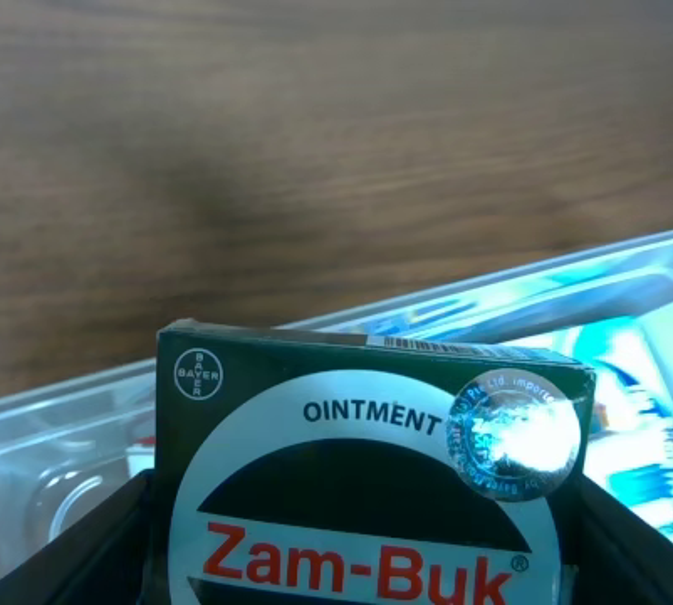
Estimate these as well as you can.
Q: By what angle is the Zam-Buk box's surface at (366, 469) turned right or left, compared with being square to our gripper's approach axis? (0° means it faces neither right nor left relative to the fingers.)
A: left by 6 degrees
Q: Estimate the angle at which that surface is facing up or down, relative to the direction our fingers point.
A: up by 25 degrees
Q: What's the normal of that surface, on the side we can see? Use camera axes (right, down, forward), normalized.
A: (-0.10, 0.02, -1.00)
